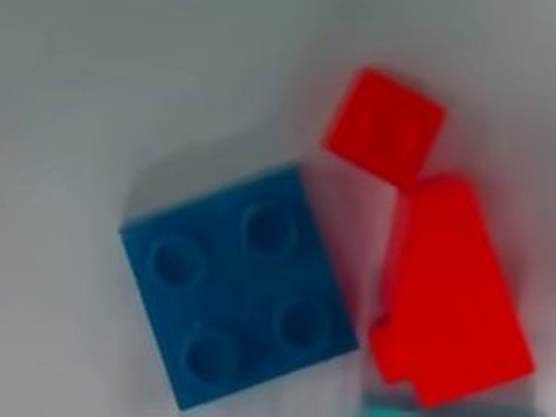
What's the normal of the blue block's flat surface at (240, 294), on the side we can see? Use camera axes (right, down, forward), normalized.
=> x=0.06, y=0.09, z=-0.99
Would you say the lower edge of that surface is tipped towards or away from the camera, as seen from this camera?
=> away
